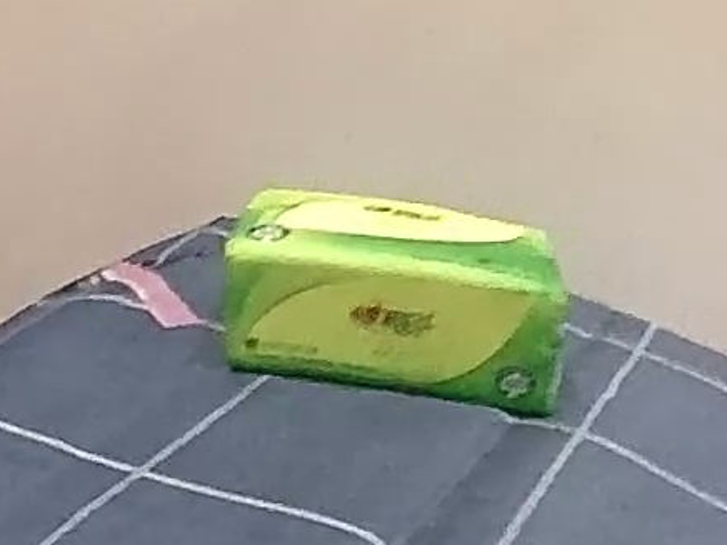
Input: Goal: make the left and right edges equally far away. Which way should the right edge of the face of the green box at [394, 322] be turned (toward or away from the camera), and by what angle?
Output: turn it away from the camera by 3 degrees
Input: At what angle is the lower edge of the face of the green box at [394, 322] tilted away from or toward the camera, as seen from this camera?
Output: away by 20 degrees
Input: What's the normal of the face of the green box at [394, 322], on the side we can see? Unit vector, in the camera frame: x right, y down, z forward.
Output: [-0.07, 0.30, -0.95]
